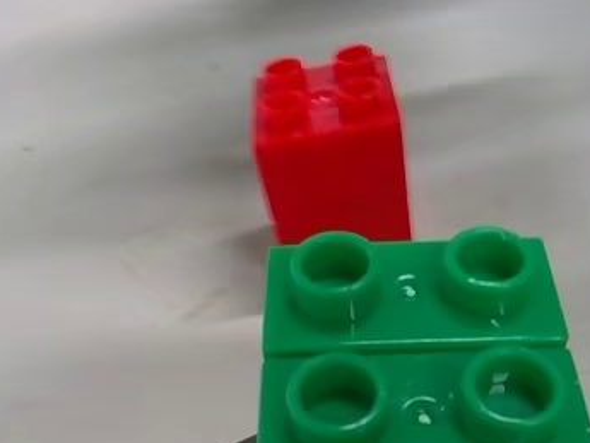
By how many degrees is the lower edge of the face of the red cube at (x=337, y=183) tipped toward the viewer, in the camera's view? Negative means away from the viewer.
-25
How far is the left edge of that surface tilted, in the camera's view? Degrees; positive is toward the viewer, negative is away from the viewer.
6
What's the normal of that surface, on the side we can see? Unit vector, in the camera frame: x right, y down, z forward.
(0.04, 0.47, -0.88)
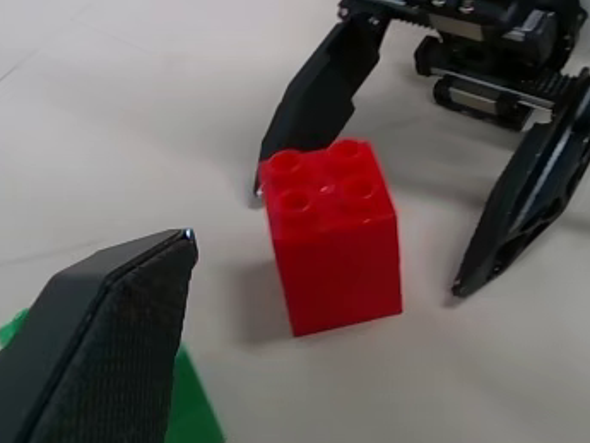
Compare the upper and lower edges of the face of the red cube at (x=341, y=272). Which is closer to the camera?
the upper edge
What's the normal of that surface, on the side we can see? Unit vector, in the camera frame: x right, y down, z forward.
(0.15, 0.68, -0.71)
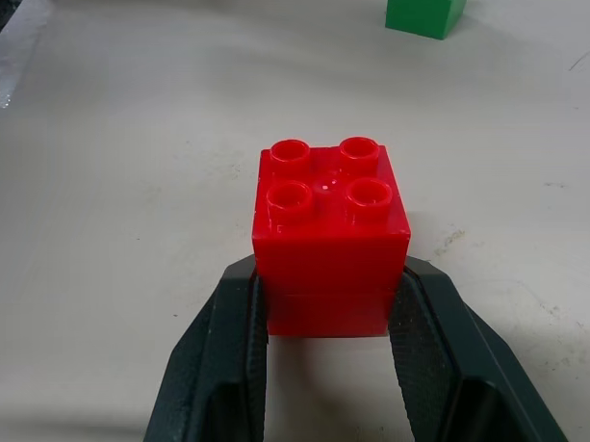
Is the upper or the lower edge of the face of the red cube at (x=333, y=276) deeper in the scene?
the lower edge
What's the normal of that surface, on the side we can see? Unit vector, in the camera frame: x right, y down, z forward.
(-0.02, 0.62, -0.78)
